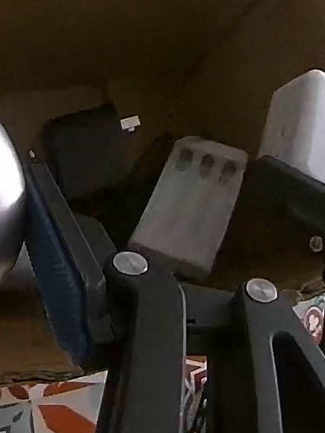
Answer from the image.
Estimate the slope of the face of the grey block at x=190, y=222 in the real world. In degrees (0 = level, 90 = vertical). 33 degrees
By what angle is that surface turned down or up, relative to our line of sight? up by 15 degrees
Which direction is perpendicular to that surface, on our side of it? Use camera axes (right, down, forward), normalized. (-0.12, -0.28, -0.95)
